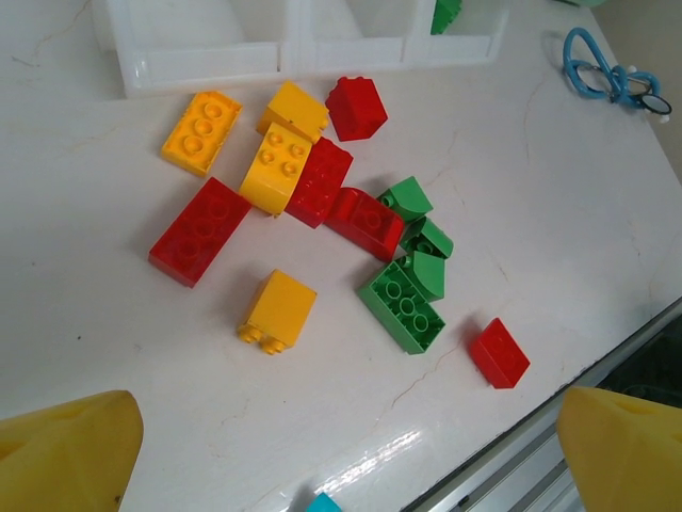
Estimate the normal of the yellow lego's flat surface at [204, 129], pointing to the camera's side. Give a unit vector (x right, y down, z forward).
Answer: x=0.47, y=-0.25, z=-0.85
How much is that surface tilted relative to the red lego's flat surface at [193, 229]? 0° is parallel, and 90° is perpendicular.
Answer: 3 degrees
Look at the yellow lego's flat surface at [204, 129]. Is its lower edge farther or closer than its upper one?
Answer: closer
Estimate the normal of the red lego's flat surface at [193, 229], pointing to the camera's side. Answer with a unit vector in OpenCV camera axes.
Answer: x=0.51, y=-0.23, z=-0.83
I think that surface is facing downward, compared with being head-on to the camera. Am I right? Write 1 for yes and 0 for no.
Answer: 0
